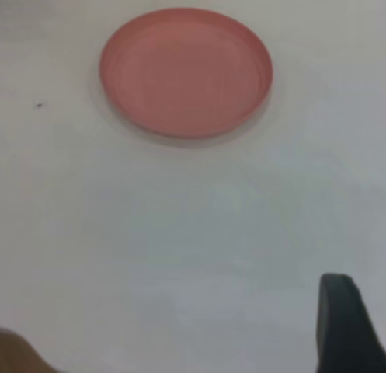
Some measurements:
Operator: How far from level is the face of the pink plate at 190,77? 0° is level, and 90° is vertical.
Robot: 1°
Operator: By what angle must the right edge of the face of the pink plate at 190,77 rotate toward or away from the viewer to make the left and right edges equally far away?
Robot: Turn it toward the viewer by 1°
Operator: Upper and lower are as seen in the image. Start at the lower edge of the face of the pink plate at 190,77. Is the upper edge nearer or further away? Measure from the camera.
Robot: Further away
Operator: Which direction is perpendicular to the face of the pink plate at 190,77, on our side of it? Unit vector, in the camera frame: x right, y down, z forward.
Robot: (0.01, -0.52, -0.86)
